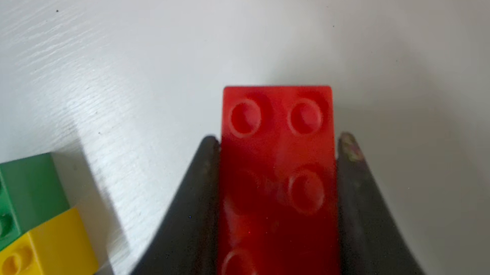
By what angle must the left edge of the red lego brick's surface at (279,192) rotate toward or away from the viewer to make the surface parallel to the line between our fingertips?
turn it 5° toward the viewer
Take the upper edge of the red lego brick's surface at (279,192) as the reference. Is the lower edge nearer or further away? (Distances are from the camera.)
further away
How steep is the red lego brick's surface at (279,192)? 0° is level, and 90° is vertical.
7°
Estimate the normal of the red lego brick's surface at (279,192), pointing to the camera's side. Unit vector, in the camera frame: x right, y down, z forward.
[-0.16, 0.09, -0.98]
